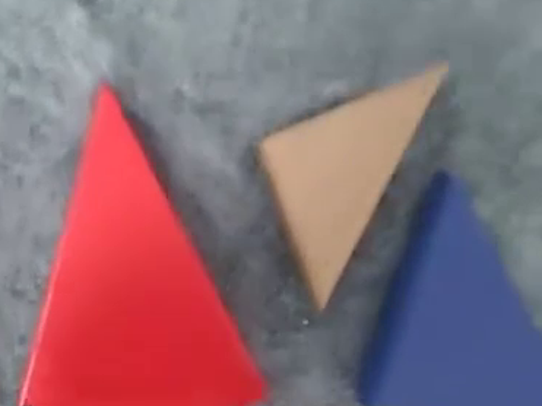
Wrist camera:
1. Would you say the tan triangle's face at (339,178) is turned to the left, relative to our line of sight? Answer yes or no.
No.
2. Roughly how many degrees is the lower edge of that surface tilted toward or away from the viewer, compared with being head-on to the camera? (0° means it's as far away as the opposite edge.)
Away by 2°.
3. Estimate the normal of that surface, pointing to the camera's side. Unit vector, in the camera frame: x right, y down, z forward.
x=0.20, y=0.06, z=-0.98
